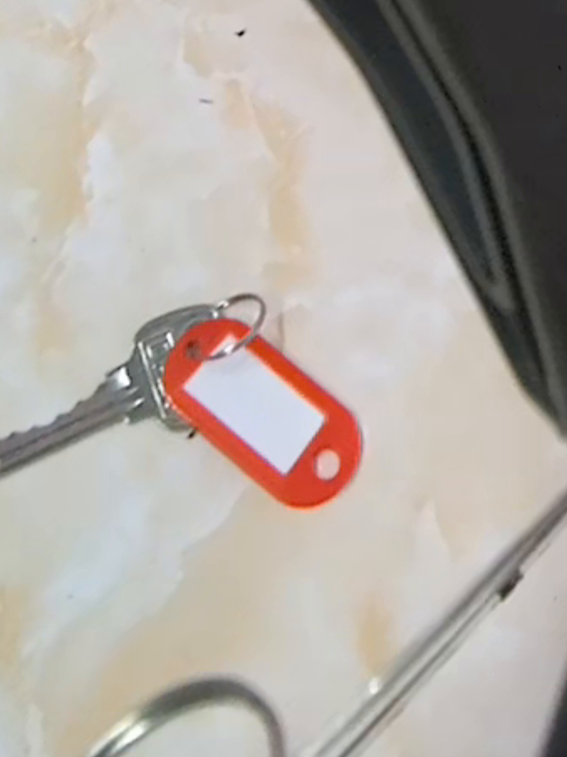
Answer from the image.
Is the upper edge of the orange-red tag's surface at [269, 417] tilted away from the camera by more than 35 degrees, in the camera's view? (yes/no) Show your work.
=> Normal (right, down, forward): [0.12, -0.34, -0.93]
Result: no
